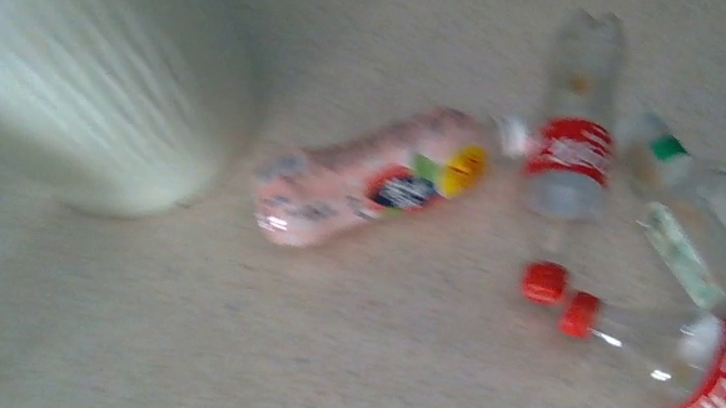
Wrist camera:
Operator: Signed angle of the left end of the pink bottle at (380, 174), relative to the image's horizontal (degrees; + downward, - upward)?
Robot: 19
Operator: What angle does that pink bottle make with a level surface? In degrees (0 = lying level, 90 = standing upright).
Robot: 3 degrees
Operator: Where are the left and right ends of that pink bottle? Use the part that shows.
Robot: (255, 219) and (507, 130)
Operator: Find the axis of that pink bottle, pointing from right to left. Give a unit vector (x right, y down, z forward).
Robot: [-0.94, 0.33, 0.01]
